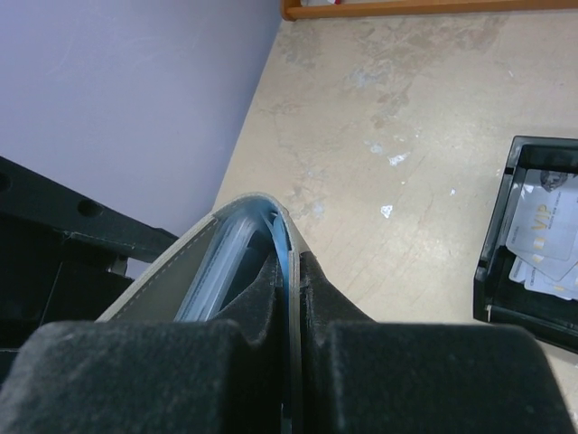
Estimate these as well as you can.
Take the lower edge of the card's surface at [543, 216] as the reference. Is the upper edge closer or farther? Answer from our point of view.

farther

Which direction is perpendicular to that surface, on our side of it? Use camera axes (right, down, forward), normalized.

x=-0.58, y=-0.23, z=-0.78

